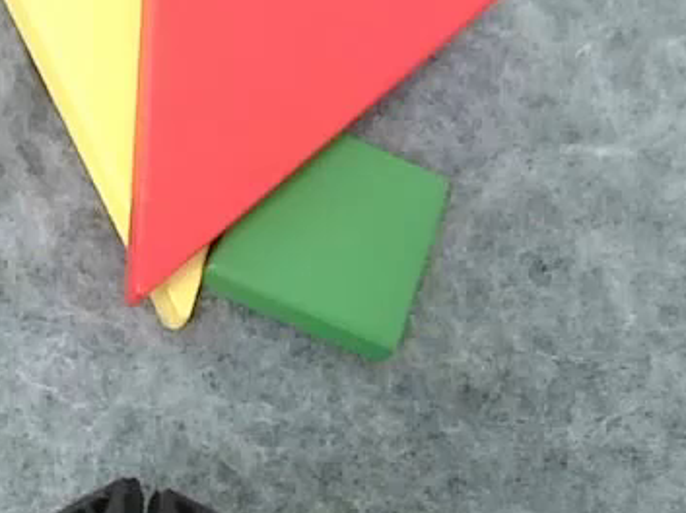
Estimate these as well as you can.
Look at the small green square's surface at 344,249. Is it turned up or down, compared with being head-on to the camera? up
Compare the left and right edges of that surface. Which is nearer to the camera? left
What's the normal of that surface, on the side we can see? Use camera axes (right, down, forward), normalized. (0.36, -0.26, -0.90)
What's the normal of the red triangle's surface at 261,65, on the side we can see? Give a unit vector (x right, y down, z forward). (0.39, -0.25, -0.88)
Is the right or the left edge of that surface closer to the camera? left
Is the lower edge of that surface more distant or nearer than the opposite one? nearer
